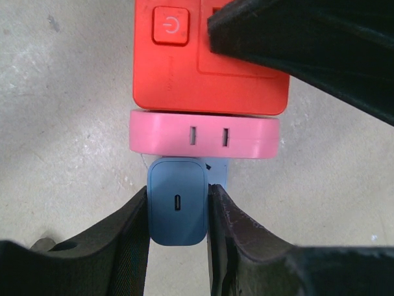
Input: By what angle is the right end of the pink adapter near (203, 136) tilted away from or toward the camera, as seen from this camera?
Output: 5 degrees away from the camera
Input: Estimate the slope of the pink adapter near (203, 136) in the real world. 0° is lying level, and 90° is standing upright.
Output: 4 degrees
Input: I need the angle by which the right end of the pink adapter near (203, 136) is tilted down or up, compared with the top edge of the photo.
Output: 2 degrees down
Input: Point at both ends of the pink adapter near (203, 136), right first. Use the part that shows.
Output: (279, 138) and (128, 134)
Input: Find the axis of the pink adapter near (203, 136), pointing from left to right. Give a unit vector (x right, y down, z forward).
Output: (1.00, 0.03, 0.05)
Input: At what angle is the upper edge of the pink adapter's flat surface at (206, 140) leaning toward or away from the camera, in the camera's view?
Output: 11 degrees toward the camera
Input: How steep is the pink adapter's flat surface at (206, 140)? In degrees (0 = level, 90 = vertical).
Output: 4 degrees
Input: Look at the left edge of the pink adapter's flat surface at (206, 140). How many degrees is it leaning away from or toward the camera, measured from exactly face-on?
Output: 5 degrees toward the camera
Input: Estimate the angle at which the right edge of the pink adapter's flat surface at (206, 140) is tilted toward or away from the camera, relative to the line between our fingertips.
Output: 2 degrees away from the camera
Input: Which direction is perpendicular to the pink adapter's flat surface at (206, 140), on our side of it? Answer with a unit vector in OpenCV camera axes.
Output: (0.04, 0.21, -0.98)
